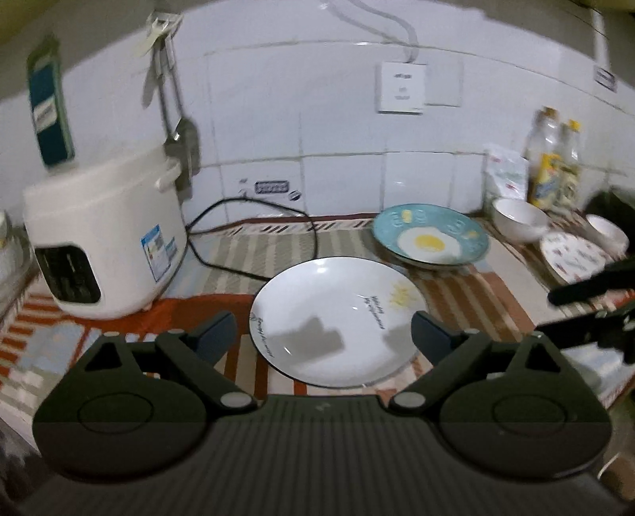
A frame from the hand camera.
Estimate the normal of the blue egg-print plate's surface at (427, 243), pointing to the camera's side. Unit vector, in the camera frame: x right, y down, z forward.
[-0.04, -0.80, -0.59]

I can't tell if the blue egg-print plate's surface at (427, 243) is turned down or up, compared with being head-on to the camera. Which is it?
up

